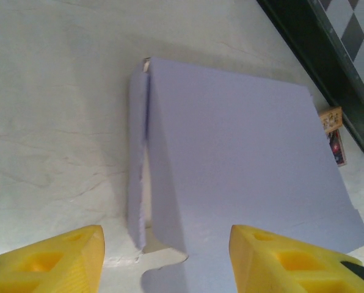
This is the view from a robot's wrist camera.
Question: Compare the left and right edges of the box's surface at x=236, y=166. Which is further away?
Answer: Right

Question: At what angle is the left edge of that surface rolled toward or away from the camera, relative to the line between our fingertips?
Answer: 28° toward

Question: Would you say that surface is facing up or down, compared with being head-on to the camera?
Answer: Up

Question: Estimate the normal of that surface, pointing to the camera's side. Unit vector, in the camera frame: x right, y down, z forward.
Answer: x=0.52, y=-0.34, z=-0.79

